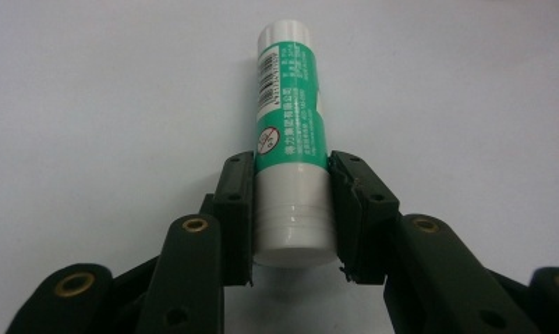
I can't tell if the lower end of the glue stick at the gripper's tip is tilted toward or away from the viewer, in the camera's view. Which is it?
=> toward the viewer
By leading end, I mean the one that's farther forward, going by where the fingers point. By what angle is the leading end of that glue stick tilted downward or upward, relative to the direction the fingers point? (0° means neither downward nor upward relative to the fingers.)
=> upward by 45°
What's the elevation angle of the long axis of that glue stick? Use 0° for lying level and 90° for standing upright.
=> 1°
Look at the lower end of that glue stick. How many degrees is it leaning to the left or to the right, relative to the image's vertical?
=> to the right by 1°
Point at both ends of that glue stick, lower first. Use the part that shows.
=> column 294, row 266 and column 288, row 20
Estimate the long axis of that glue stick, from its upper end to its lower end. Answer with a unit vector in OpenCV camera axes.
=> (0.00, 0.89, -0.46)
